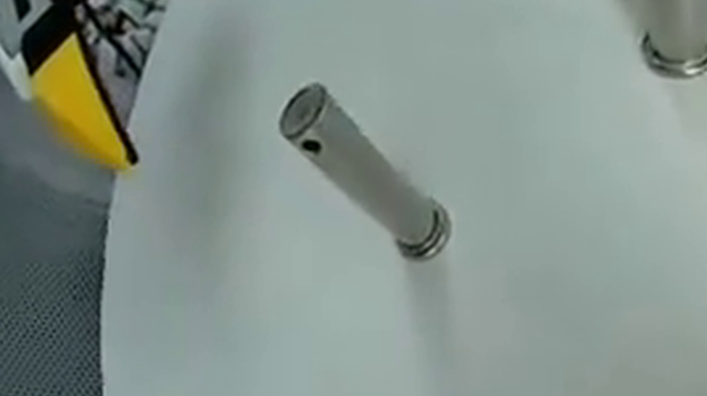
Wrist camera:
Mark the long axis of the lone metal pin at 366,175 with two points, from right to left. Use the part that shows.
446,246 and 290,101
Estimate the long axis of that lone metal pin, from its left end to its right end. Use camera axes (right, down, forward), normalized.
x=0.56, y=0.42, z=0.71
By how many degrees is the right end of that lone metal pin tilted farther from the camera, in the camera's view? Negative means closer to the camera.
47
